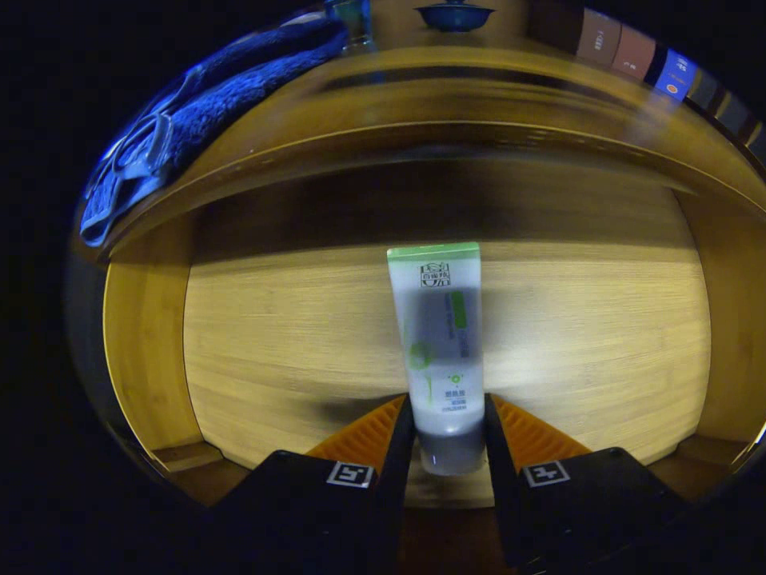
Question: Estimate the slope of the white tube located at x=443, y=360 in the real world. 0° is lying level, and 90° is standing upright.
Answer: 13 degrees

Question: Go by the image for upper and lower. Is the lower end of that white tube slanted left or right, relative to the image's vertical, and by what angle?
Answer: right by 7 degrees

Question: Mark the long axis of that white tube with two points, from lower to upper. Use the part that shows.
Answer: x=457, y=474 and x=430, y=244

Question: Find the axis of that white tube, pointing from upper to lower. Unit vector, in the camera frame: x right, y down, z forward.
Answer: (0.11, 0.99, 0.07)

